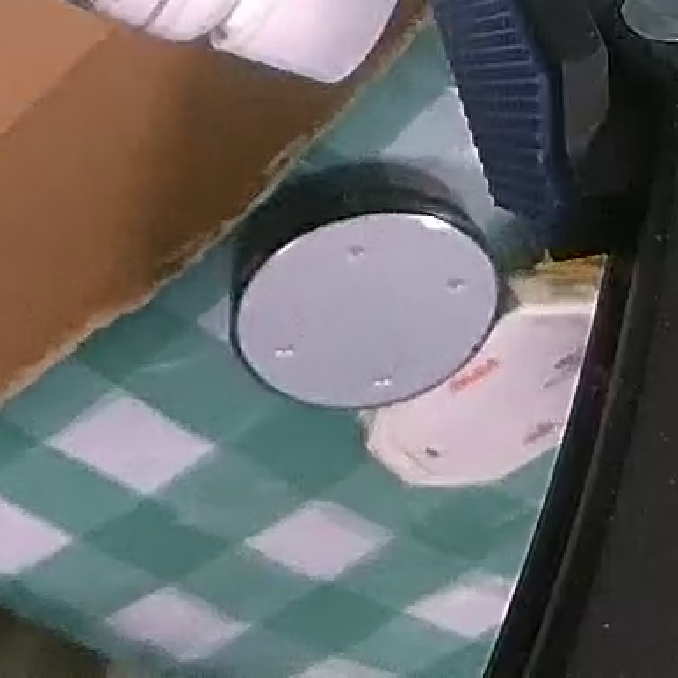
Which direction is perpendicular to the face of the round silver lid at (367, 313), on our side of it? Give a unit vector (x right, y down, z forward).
(0.14, 0.60, -0.79)

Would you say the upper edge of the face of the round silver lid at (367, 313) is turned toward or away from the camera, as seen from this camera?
Toward the camera.

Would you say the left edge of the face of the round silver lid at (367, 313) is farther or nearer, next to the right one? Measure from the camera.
Nearer.

